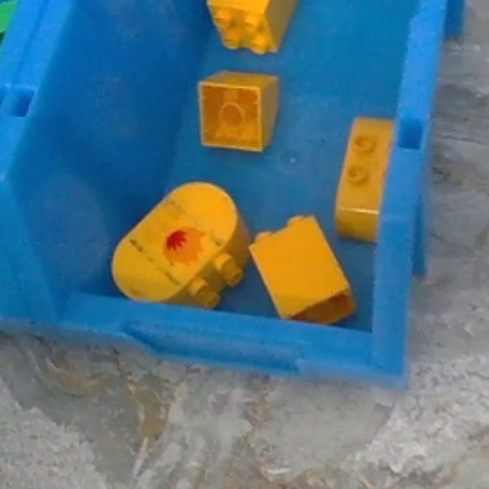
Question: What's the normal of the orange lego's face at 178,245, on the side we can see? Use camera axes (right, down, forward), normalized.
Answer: [-0.22, -0.37, -0.90]

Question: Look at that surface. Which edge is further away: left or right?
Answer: the left edge

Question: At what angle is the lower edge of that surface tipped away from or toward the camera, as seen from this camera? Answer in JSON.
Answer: {"direction": "toward", "degrees": 23}

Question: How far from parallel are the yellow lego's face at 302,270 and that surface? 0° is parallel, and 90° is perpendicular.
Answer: 3°

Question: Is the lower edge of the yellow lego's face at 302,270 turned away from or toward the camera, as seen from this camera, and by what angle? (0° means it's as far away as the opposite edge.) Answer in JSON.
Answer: {"direction": "toward", "degrees": 22}

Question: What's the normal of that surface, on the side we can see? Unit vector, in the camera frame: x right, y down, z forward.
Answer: [-0.27, -0.40, -0.88]

